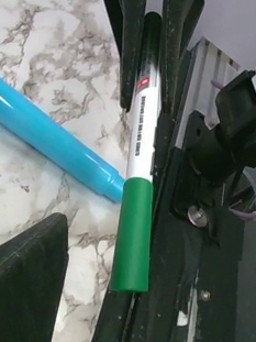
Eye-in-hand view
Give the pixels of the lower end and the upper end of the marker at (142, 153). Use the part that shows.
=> (129, 291) and (154, 13)
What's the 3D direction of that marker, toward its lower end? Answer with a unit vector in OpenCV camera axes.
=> (-0.09, 0.82, -0.56)
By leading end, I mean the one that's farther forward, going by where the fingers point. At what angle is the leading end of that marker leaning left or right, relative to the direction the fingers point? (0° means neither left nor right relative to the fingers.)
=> Right by 1 deg
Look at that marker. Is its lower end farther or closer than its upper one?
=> Closer
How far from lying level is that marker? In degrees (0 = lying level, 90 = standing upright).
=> 4 deg
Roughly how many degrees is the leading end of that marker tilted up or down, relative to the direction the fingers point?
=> Up by 5 deg
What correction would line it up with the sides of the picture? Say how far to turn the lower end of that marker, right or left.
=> Turn it right by 5 deg
